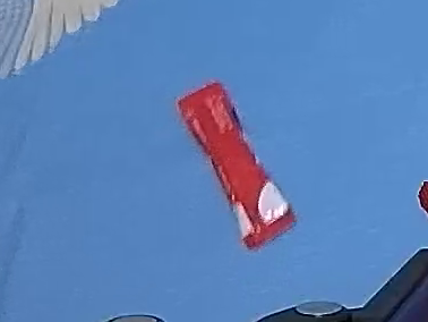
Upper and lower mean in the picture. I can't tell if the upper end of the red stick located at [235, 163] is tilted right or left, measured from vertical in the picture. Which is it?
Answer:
left
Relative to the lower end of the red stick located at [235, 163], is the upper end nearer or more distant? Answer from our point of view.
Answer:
more distant
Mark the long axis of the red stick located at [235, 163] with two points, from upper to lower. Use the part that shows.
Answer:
[197, 88] and [275, 238]
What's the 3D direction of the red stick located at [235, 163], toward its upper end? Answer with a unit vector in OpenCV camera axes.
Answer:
[-0.30, -0.59, 0.75]
